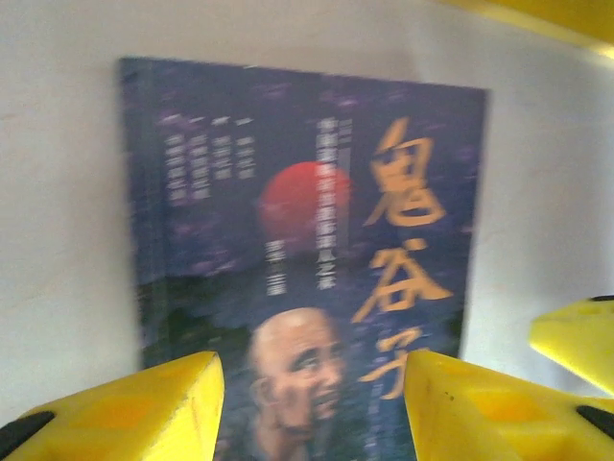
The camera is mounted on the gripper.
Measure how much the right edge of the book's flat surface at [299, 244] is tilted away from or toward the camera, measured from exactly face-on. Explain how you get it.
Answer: Normal (right, down, forward): (0.38, 0.13, -0.92)
Result: away from the camera by 22°
